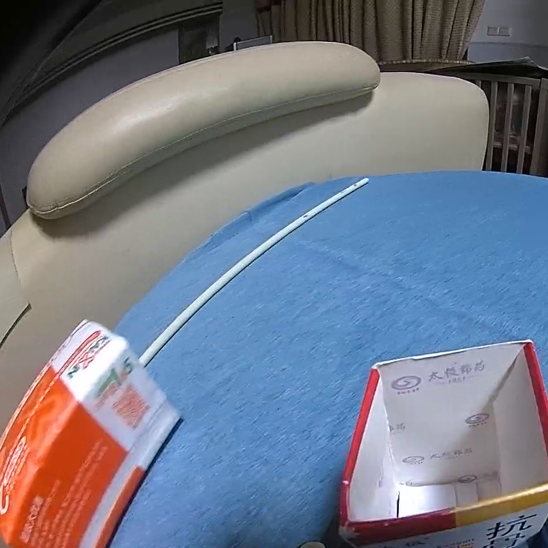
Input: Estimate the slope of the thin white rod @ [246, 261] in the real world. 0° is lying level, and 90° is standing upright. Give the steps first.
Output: Ends: right [368, 179]; left [141, 363]
Axis, left to right (right, down, forward): [0.64, -0.53, 0.55]
Up: [-0.29, -0.84, -0.46]
Result: 1 deg
